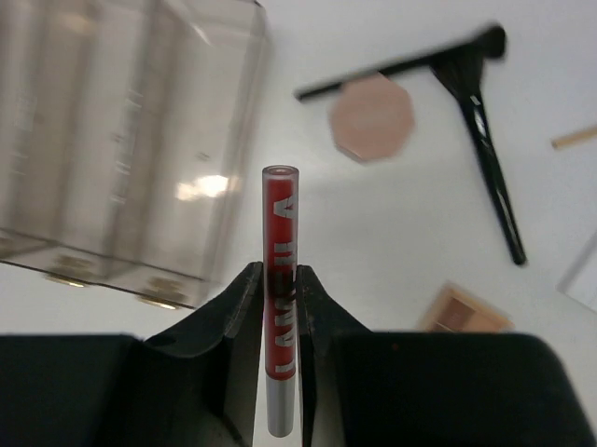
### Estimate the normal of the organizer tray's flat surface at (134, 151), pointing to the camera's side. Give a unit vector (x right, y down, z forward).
x=-0.01, y=0.13, z=-0.99

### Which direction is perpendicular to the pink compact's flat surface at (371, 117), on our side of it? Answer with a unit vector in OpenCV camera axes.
x=-0.01, y=0.22, z=-0.98

